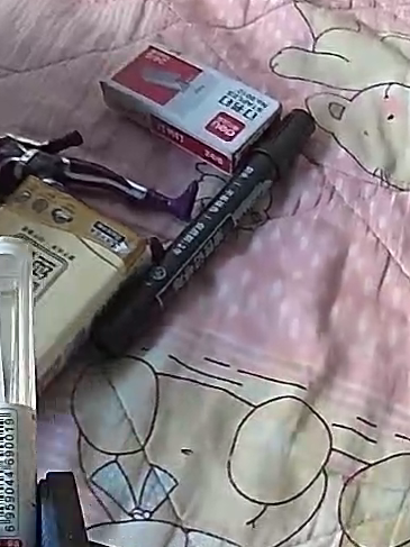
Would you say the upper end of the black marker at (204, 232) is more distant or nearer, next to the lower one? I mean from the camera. more distant
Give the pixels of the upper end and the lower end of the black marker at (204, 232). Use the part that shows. (307, 112) and (99, 350)
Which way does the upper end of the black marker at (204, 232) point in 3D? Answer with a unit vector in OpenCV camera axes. [0.58, -0.67, 0.46]
